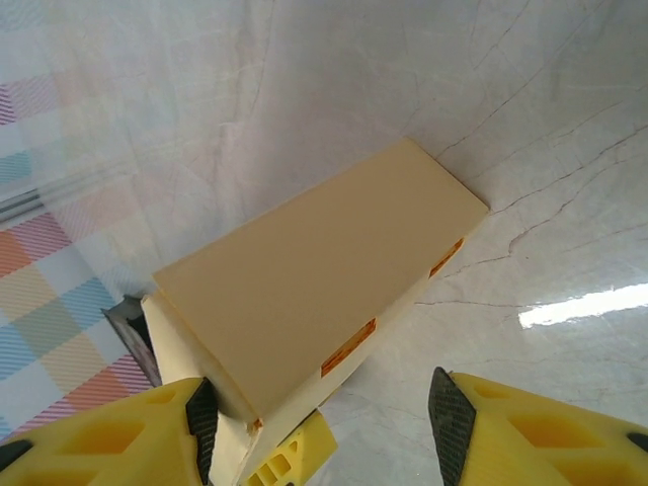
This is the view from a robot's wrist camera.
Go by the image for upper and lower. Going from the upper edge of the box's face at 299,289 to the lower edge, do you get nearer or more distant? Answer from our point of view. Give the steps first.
Normal (right, down, forward): (0.21, -0.55, -0.81)
Result: nearer
